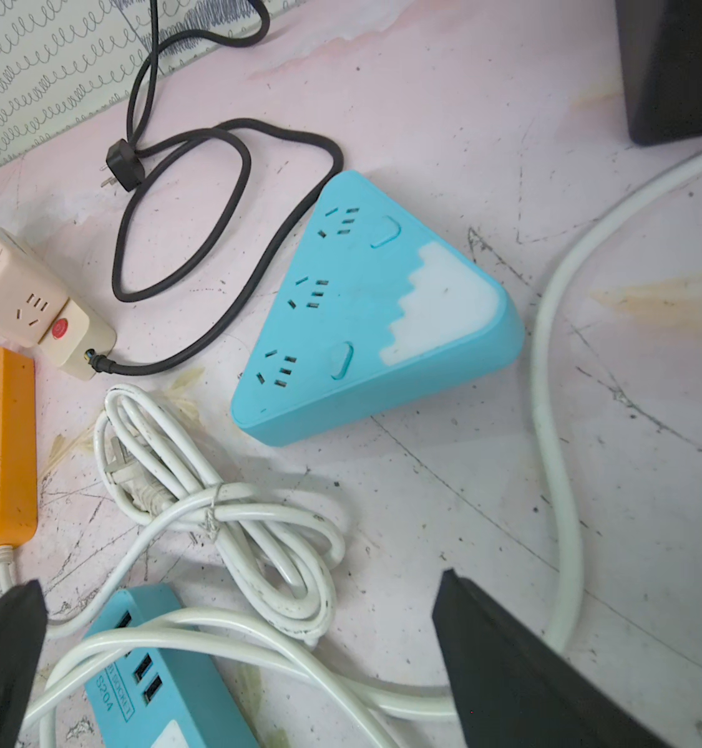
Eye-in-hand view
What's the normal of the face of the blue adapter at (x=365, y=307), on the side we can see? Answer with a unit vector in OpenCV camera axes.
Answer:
(-0.43, -0.41, -0.81)
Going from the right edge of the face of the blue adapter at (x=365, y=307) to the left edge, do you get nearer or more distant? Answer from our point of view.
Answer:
more distant
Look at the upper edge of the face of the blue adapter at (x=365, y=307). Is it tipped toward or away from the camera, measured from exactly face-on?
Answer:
away from the camera
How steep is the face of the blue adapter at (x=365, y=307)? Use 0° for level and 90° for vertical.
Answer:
11°
